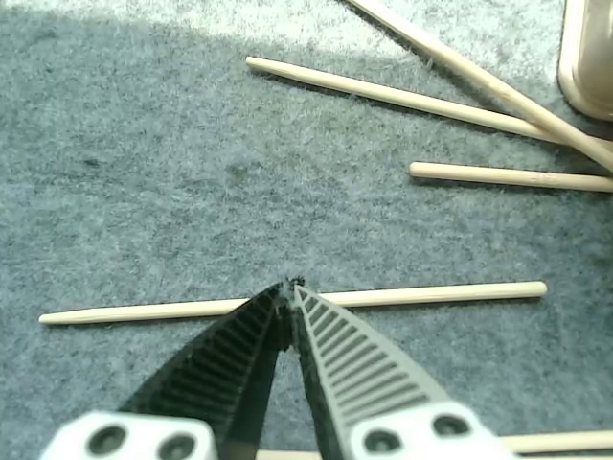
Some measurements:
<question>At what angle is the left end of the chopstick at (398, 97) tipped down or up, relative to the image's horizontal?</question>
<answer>Up by 14°.</answer>
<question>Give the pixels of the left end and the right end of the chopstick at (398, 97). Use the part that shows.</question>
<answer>(246, 59) and (566, 138)</answer>
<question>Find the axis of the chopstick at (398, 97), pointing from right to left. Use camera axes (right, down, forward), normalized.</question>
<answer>(-0.95, -0.28, 0.13)</answer>
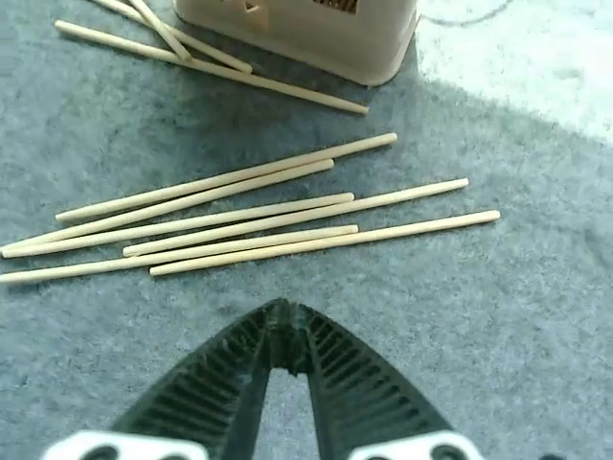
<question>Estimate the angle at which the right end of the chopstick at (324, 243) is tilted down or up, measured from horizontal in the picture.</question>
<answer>Up by 9°.</answer>
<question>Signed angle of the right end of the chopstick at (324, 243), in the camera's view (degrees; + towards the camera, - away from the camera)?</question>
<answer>-3</answer>
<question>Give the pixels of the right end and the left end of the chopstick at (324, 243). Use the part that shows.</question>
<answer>(500, 215) and (149, 272)</answer>
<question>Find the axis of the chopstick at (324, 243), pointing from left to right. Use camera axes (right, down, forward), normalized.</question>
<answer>(0.99, -0.16, 0.01)</answer>
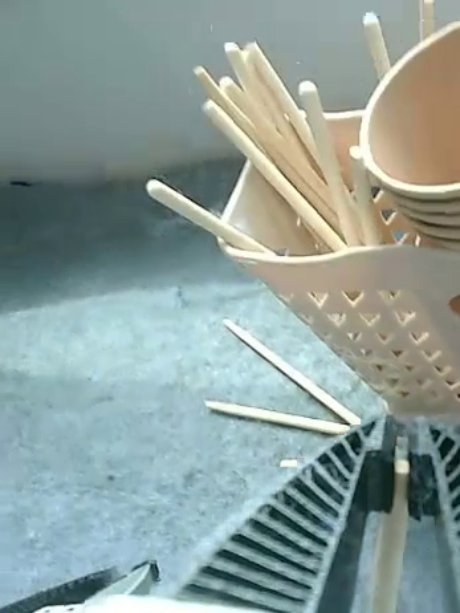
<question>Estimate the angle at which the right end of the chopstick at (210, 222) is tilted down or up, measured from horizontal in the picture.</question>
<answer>Down by 30°.</answer>
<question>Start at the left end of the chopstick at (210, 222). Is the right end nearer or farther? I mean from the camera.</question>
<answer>Farther.</answer>
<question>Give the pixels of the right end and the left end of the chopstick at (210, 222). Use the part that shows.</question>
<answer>(269, 257) and (146, 184)</answer>
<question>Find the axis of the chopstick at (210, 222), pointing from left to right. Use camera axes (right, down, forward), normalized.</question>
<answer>(0.81, 0.42, 0.41)</answer>
